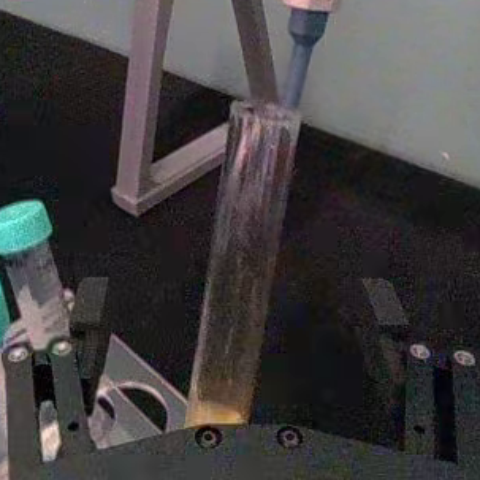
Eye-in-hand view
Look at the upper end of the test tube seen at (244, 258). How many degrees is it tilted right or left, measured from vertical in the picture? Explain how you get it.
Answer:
Ends: upper (270, 104); lower (214, 431)
Result: 10° right
